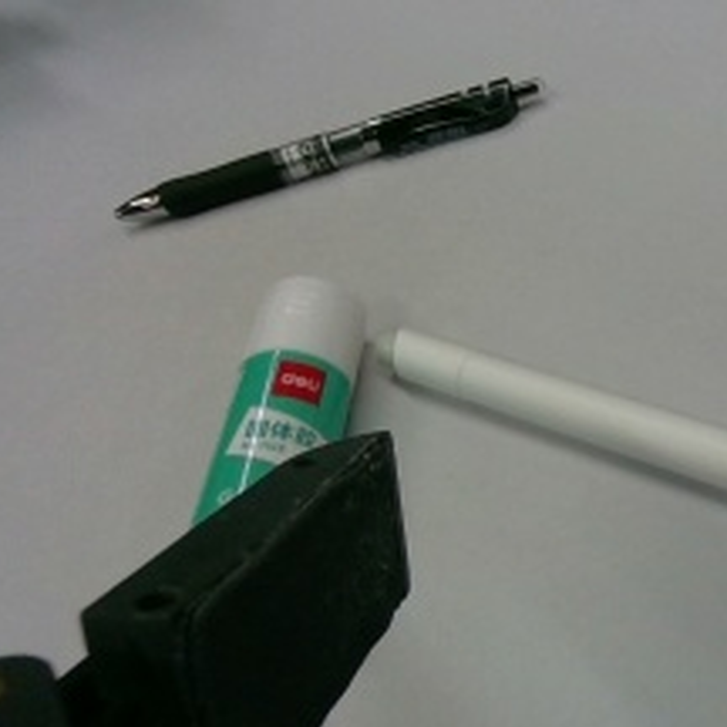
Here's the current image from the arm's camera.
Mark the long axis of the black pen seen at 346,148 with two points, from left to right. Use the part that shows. 116,214 and 543,91
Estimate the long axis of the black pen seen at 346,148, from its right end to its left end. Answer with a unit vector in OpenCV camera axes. [-0.91, 0.33, 0.24]
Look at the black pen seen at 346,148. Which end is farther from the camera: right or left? left
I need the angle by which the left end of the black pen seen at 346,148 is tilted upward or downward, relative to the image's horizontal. down by 16°
